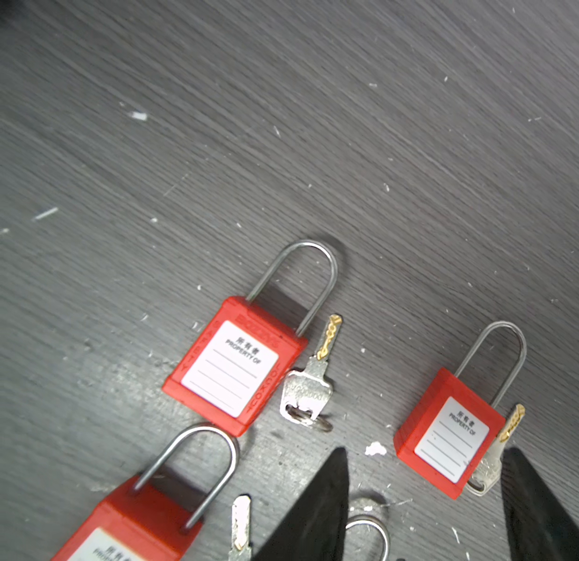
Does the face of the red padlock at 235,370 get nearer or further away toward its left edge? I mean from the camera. Further away.
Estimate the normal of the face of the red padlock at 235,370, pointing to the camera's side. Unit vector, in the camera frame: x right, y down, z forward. [-0.20, -0.05, -0.98]
